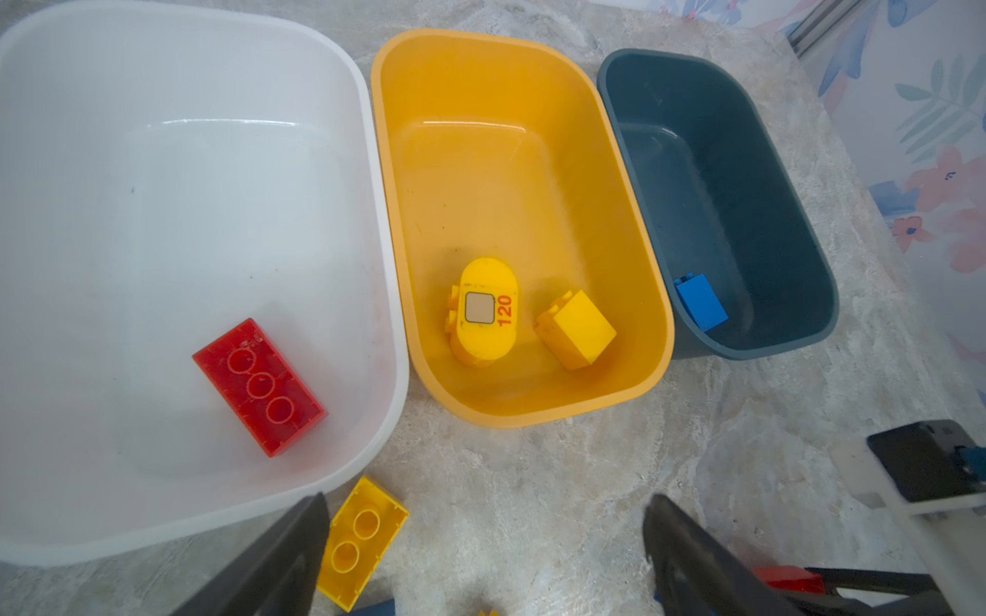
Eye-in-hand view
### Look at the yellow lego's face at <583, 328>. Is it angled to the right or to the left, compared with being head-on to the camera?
right

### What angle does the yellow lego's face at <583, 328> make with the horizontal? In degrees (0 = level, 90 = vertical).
1°

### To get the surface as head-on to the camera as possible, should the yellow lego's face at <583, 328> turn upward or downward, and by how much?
turn it down by 16°

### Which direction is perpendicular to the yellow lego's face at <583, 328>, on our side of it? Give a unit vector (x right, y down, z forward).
[0.29, -0.29, -0.91]

